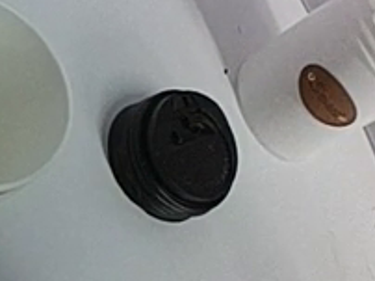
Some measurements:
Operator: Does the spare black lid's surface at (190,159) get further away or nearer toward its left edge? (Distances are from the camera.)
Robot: nearer
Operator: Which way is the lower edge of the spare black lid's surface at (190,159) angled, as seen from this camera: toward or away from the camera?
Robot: toward the camera
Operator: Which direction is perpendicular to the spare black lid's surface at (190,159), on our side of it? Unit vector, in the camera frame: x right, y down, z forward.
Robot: (0.60, -0.26, -0.76)
